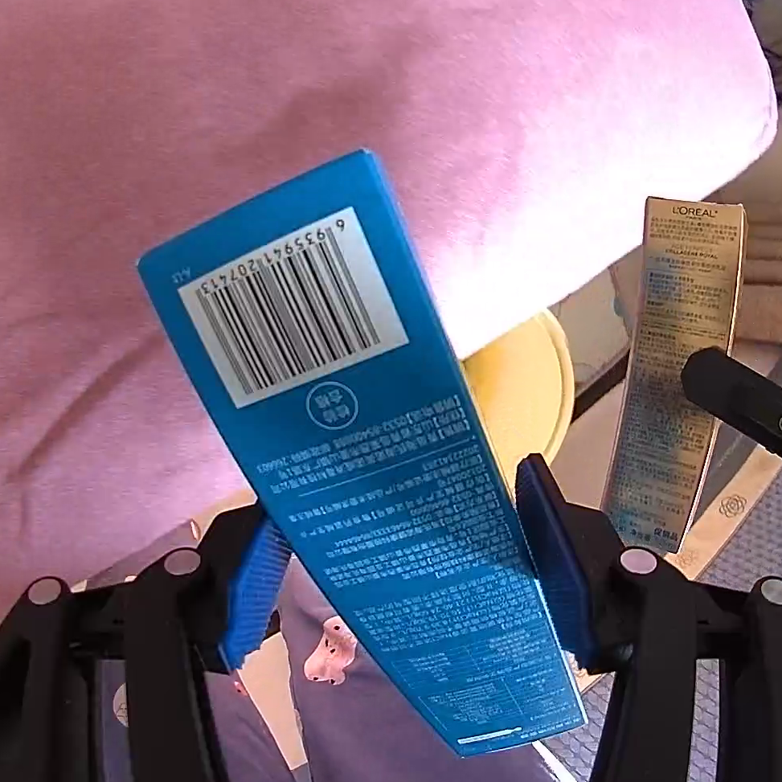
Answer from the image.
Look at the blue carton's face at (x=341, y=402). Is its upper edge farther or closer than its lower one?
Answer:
Closer
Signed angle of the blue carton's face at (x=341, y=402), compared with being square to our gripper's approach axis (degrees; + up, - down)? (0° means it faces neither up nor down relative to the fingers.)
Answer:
0
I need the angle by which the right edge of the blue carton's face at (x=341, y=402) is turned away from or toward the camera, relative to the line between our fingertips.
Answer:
1° away from the camera
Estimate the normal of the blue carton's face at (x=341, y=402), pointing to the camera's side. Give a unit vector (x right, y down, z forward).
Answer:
[0.00, 0.36, -0.93]
